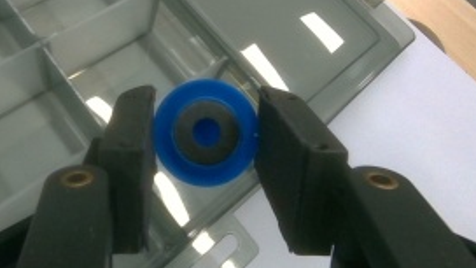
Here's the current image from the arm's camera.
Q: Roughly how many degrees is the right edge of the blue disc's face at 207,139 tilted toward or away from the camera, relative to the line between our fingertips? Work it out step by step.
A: Normal (right, down, forward): [0.14, 0.10, -0.99]
Line between the fingertips: [0.98, 0.00, 0.18]
Result: 3° toward
